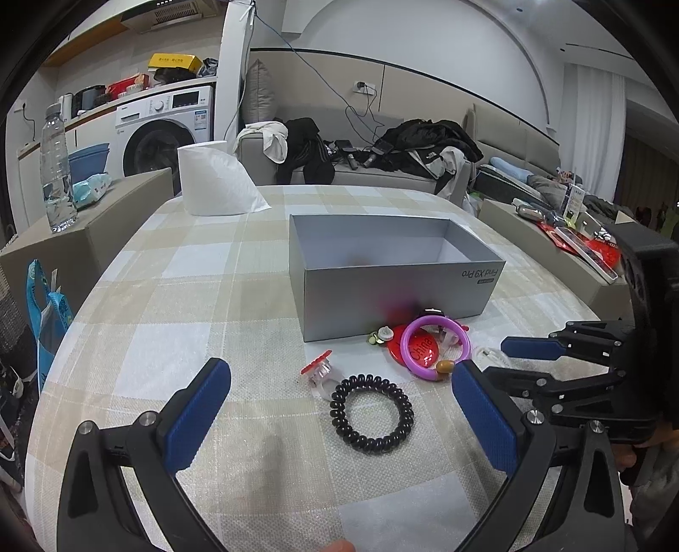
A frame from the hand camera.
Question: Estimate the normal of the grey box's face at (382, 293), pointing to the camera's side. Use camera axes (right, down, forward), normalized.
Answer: x=0.26, y=0.54, z=-0.80

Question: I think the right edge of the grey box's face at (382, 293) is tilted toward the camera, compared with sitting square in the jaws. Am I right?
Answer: no

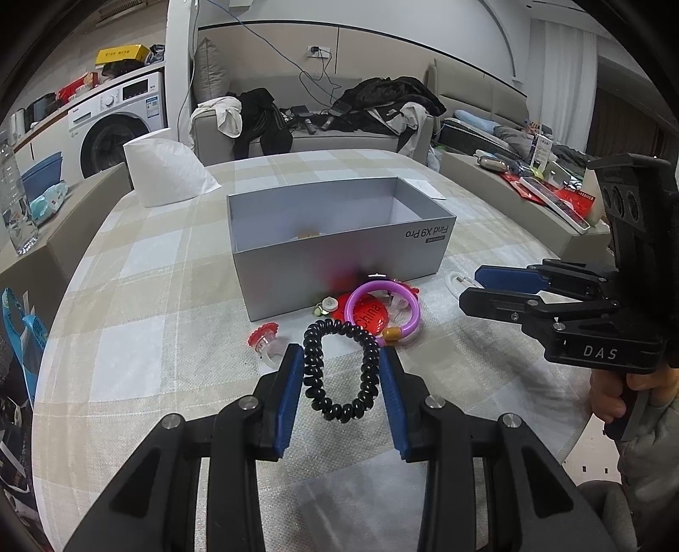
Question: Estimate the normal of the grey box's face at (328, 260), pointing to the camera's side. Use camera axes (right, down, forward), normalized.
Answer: x=0.39, y=0.62, z=-0.68

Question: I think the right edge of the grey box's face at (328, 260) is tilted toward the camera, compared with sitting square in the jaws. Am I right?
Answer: no

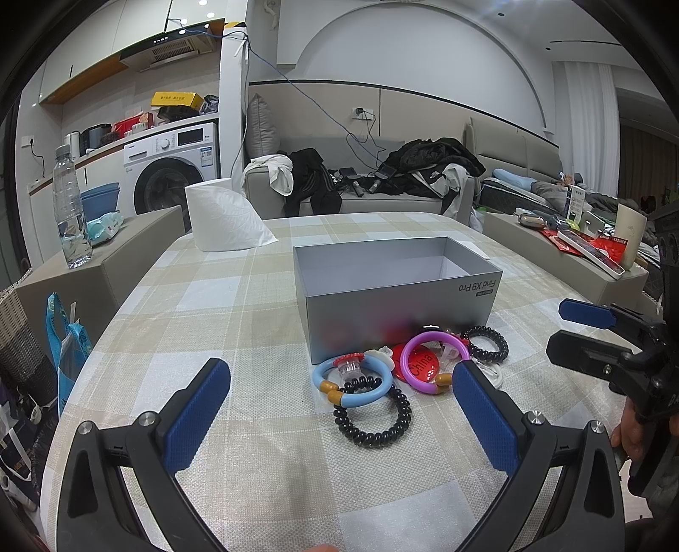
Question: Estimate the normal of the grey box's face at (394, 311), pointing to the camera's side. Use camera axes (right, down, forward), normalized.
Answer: x=0.25, y=0.43, z=-0.87

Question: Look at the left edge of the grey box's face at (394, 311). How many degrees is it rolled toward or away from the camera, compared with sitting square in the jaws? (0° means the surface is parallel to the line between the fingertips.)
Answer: toward the camera by 14°

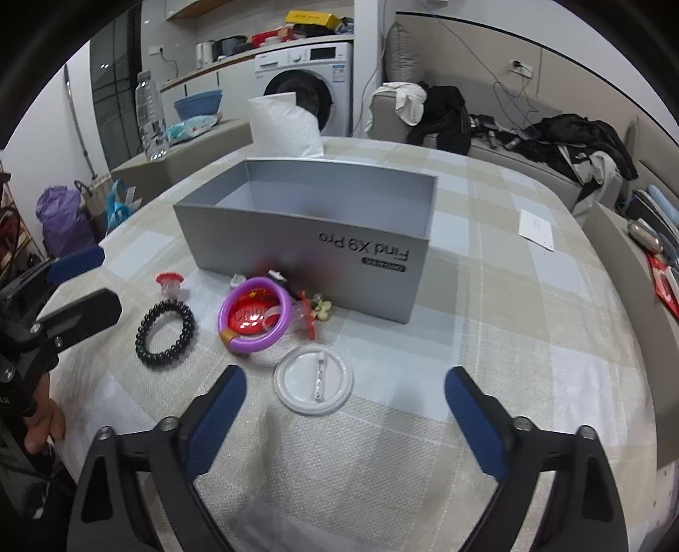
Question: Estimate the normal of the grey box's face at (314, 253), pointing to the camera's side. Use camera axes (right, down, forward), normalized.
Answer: x=-0.35, y=0.63, z=-0.69

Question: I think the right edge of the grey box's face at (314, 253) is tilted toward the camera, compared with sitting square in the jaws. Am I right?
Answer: yes

